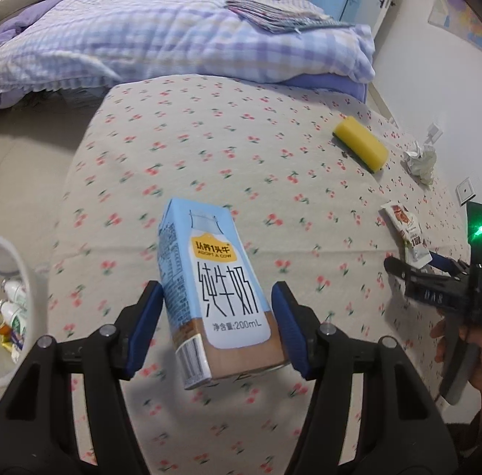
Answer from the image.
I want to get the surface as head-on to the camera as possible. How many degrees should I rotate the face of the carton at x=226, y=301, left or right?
Turn it 29 degrees left

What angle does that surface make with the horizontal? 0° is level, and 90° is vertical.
26 degrees

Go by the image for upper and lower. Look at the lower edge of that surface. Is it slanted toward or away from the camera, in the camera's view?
Toward

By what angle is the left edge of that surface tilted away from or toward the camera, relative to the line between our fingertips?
24 degrees toward

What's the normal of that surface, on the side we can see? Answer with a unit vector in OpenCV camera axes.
[0.48, -0.62, -0.62]

